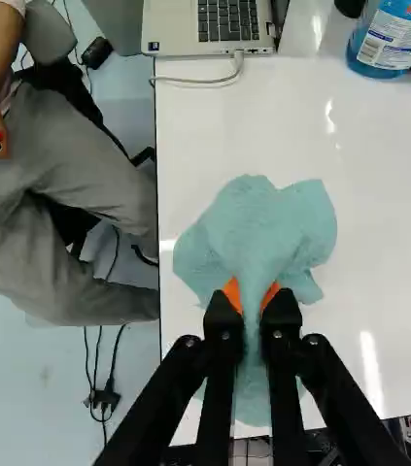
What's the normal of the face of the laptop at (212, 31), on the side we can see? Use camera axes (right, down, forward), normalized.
x=-0.16, y=-0.18, z=-0.97
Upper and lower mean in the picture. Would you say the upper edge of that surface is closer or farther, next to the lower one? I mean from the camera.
farther
